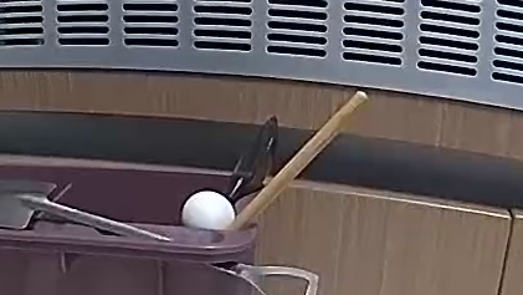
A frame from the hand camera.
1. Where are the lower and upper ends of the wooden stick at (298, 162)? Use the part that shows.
(232, 231) and (365, 93)
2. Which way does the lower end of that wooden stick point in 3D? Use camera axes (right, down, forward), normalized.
(-0.66, 0.71, 0.23)
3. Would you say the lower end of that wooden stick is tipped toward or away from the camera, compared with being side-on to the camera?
Away.
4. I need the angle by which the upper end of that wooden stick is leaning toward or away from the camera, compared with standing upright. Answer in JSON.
{"direction": "none", "degrees": 0}
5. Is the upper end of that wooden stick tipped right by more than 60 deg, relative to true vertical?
Nope.
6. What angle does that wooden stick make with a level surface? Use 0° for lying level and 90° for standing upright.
51 deg.
